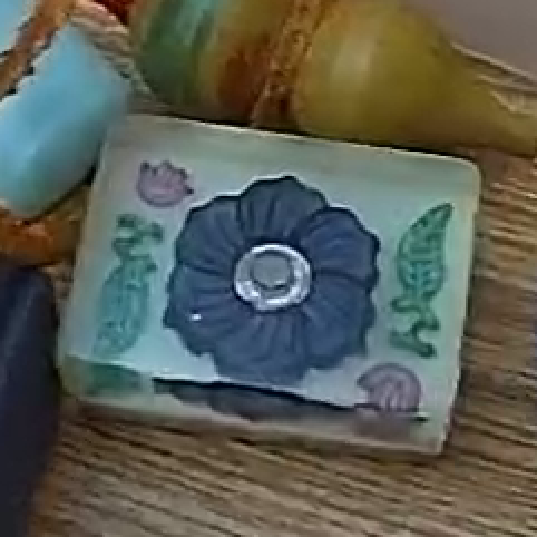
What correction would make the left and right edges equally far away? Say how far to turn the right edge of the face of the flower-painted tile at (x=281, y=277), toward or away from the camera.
Turn it away from the camera by 2°.
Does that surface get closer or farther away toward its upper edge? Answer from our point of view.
Farther away.
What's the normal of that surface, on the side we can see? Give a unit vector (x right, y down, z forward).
(-0.05, -0.27, -0.96)
